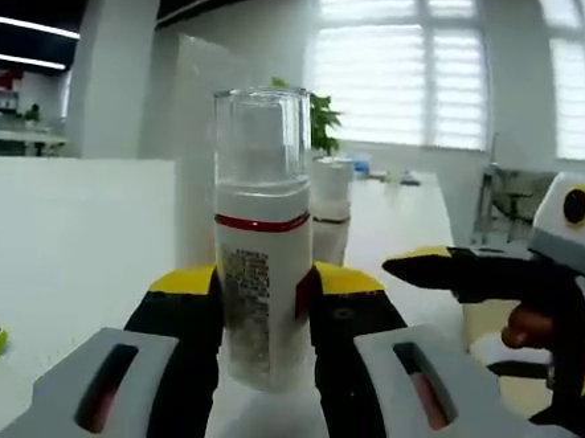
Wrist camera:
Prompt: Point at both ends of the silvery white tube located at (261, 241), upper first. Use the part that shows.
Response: (261, 88) and (262, 391)

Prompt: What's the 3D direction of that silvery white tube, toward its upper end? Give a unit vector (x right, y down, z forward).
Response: x=0.01, y=-0.95, z=-0.30

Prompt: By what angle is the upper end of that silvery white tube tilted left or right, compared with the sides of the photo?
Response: 0 deg.

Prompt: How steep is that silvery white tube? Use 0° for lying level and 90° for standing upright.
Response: 85 deg.

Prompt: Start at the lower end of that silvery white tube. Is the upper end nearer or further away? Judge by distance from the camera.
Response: Nearer.

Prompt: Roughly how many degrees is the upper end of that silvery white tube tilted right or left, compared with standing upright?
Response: Left by 5 deg.

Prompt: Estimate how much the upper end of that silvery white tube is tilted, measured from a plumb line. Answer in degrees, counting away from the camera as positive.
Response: -1

